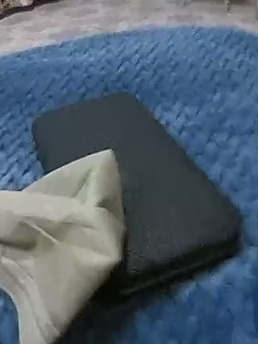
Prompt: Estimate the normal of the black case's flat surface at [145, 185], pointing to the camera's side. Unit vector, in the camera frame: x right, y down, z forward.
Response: x=-0.09, y=-0.74, z=-0.67

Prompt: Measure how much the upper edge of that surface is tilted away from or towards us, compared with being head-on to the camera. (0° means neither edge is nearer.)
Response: Away by 46 degrees.

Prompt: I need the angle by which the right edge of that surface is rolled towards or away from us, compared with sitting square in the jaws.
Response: Towards by 6 degrees.

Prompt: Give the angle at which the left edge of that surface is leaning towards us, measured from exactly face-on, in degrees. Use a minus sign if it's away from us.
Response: -5

